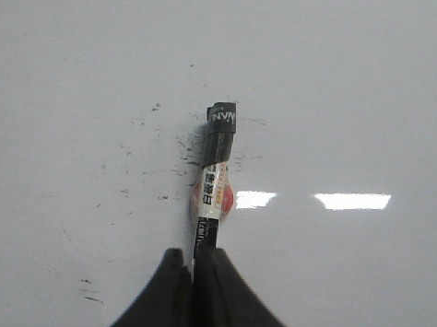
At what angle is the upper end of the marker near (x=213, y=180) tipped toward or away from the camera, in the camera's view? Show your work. Ends: upper (x=224, y=102); lower (x=202, y=258)
Axis, lower to upper (right, down, forward): x=0.14, y=-0.99, z=-0.07
Result: toward by 6°
